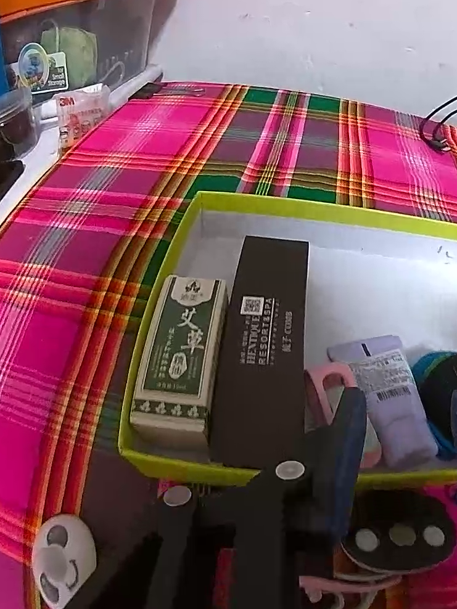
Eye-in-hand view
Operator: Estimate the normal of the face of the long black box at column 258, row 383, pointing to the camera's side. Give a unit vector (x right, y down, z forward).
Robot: x=-0.10, y=-0.60, z=-0.79
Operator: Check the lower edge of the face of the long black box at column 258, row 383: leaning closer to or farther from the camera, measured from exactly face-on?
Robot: closer
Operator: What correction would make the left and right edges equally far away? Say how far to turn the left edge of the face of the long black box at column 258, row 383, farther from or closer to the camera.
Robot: turn it closer to the camera by 4 degrees
